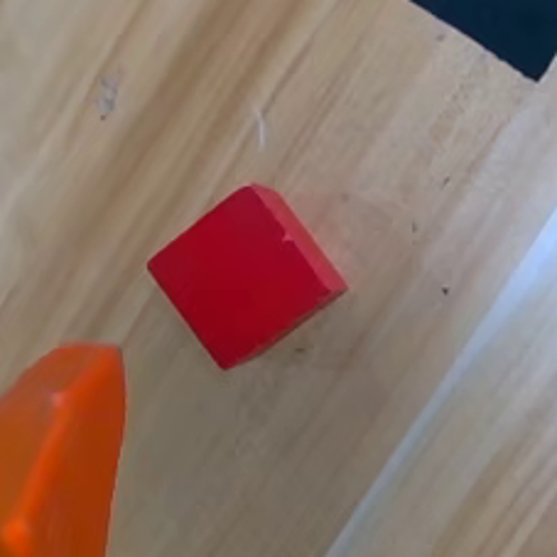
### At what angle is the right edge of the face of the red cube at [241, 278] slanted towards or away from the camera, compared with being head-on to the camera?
14° towards the camera

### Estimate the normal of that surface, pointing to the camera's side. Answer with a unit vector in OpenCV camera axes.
[-0.20, 0.05, -0.98]

